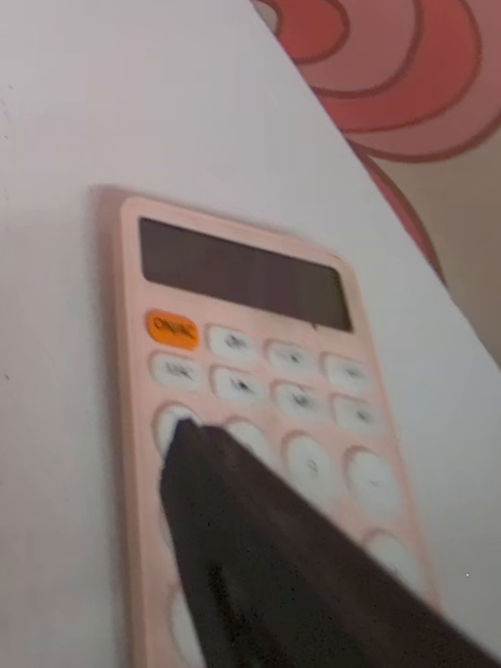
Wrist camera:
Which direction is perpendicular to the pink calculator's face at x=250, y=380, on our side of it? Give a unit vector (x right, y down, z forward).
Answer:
(0.65, -0.27, -0.72)
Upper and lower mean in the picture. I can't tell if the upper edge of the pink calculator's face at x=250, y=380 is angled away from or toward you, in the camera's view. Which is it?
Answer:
away
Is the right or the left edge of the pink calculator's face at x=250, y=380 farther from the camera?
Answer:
right
